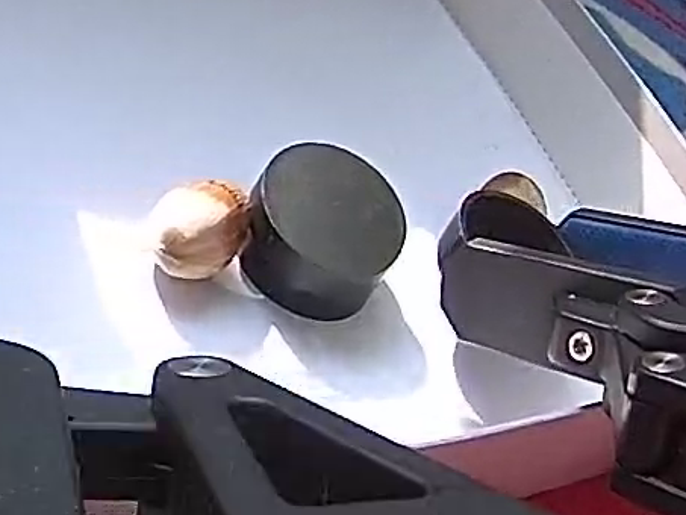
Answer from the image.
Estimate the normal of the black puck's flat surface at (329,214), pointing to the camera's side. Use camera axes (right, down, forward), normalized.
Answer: x=0.44, y=-0.55, z=-0.71
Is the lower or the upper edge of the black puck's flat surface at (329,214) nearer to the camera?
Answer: Lower
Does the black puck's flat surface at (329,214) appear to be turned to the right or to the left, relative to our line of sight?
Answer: Right
